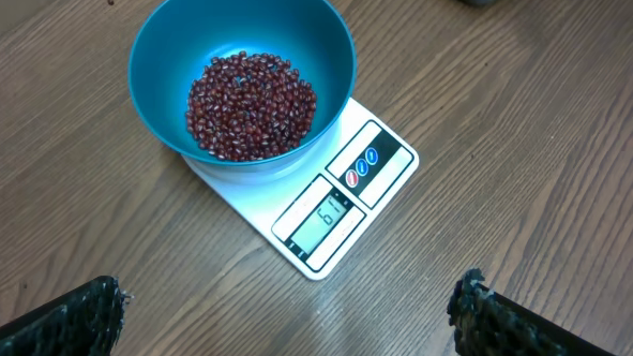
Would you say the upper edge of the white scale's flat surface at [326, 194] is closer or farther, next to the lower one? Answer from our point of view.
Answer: farther
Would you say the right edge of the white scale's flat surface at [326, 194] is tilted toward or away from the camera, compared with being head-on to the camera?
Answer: away from the camera
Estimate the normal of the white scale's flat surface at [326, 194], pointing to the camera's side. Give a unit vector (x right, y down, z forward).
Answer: [0.14, -0.24, -0.96]
